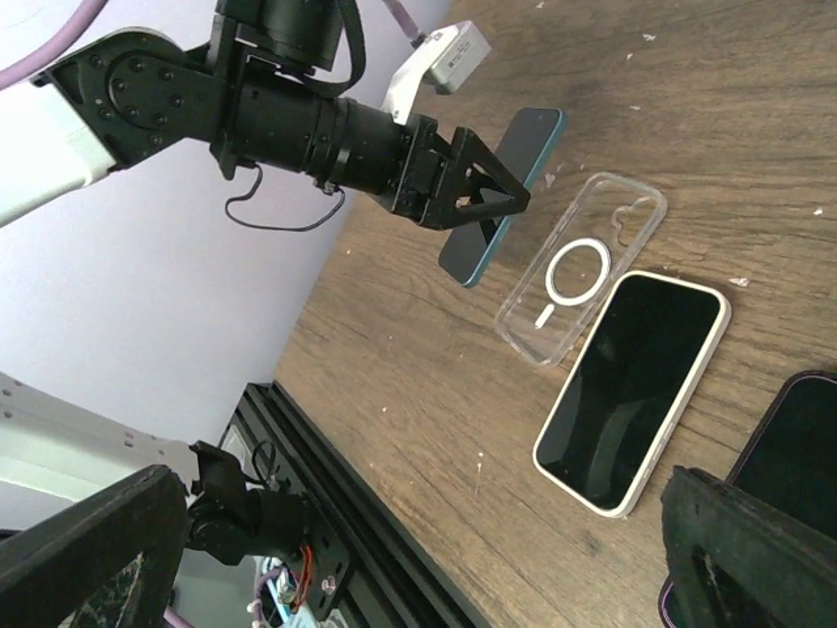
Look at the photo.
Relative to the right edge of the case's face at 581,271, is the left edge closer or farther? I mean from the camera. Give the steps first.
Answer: Normal (right, down, forward): (-0.73, -0.35, -0.58)
Result: farther
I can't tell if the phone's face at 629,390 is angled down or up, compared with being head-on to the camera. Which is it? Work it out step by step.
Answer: Normal (right, down, forward): (-0.72, -0.35, -0.60)
Result: up
